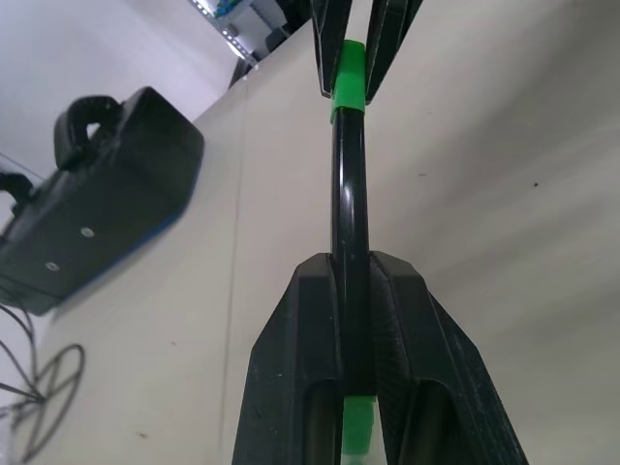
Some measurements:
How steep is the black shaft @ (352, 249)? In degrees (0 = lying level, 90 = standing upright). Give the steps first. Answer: Ends: upper (342, 108); lower (361, 394)
Axis, lower to upper (right, down, forward): x=0.00, y=-0.85, z=0.53
Up: x=-0.62, y=-0.53, z=-0.57
Result: 8 degrees.
